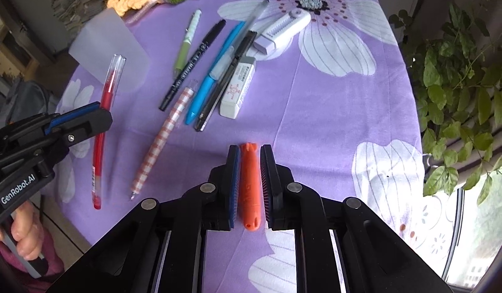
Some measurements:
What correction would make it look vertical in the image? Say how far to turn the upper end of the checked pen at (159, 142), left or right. Turn it left by 29 deg
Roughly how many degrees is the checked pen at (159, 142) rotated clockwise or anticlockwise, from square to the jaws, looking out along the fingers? Clockwise by 31 deg
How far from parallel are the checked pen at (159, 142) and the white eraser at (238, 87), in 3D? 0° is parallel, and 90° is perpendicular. 7 deg
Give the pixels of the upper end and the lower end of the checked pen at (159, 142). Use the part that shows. (192, 87) and (130, 199)
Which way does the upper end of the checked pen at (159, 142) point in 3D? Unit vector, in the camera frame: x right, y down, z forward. (0.44, -0.89, 0.13)
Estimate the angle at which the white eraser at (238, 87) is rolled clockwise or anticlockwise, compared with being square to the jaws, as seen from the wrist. Clockwise by 24 deg
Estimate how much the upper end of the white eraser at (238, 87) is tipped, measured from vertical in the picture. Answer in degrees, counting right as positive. 23
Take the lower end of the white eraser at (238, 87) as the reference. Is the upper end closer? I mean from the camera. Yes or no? No
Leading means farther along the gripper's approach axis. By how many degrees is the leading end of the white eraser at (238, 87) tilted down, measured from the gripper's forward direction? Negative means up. -52
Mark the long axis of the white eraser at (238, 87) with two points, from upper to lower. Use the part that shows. (251, 57) and (225, 117)
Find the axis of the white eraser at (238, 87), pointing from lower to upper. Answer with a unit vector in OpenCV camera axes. (0.33, -0.93, 0.16)
